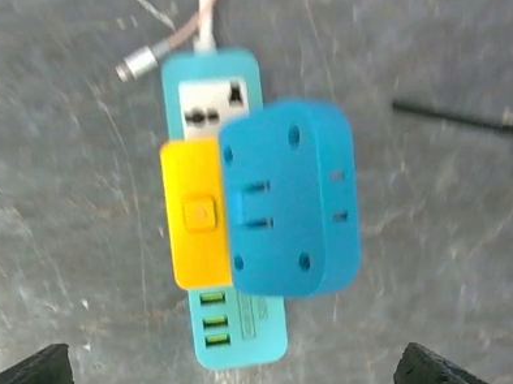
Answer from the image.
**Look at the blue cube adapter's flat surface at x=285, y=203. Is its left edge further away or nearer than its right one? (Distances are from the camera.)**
further away

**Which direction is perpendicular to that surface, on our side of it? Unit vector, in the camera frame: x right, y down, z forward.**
[-0.77, 0.04, -0.64]

